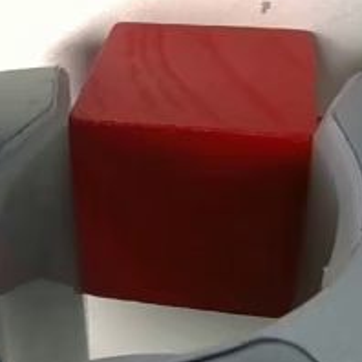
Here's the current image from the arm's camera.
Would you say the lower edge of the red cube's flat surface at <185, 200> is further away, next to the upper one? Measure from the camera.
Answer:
Yes
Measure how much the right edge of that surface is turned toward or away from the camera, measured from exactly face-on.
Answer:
7 deg toward the camera
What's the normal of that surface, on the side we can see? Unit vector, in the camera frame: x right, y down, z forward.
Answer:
(-0.11, 0.50, -0.86)
